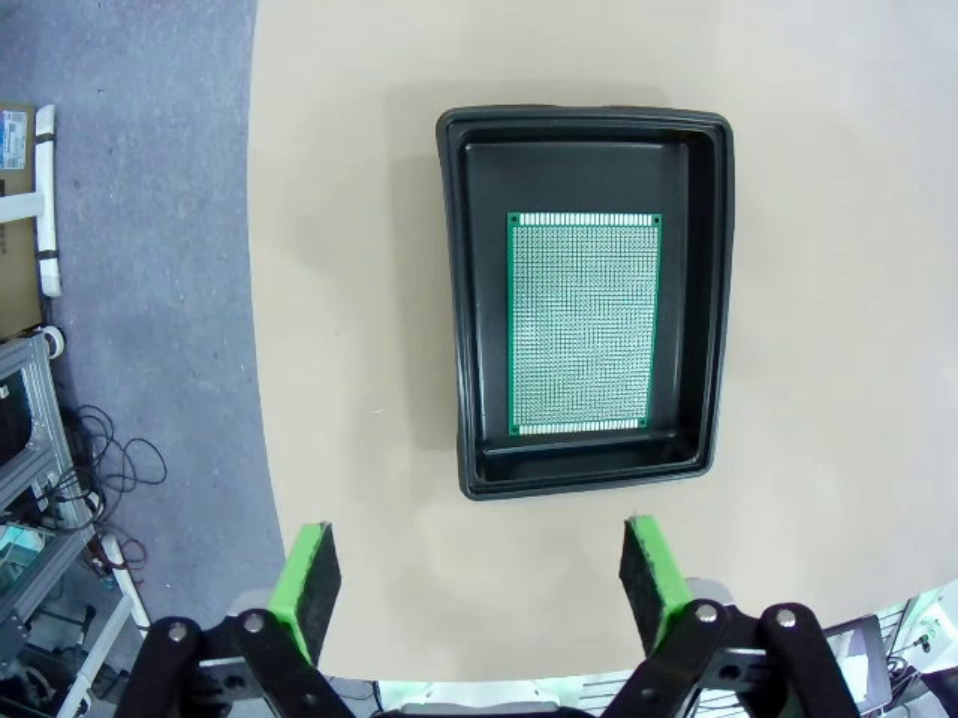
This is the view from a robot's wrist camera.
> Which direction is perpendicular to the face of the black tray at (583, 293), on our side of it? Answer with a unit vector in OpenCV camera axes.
(0.06, 0.33, -0.94)
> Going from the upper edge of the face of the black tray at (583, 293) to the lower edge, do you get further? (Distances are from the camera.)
Yes
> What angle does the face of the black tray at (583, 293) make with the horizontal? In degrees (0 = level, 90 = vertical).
0 degrees
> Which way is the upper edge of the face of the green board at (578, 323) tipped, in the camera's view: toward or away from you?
Toward me
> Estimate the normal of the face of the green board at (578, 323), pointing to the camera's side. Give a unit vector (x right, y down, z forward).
(0.05, 0.33, -0.94)
